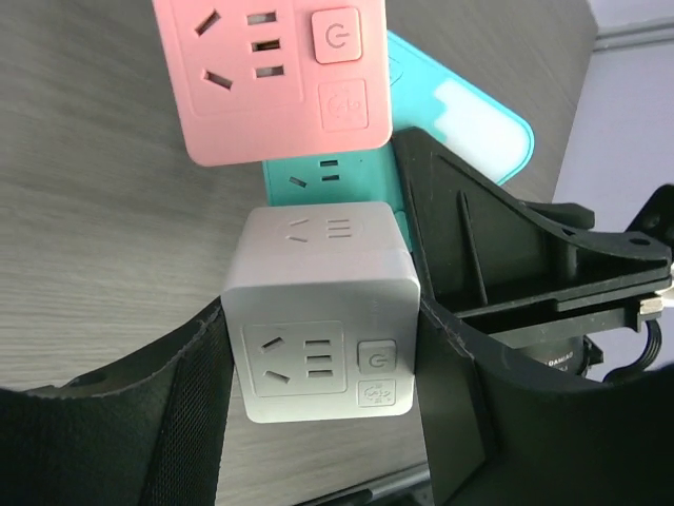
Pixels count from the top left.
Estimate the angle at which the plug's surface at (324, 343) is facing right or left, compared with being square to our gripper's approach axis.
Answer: Right by 1°.
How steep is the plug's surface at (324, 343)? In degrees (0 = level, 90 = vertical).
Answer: 43°.
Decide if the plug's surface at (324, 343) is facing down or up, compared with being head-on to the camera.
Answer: Down.
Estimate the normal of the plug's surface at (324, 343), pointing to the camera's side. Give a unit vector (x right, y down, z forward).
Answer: (0.02, 0.39, -0.92)
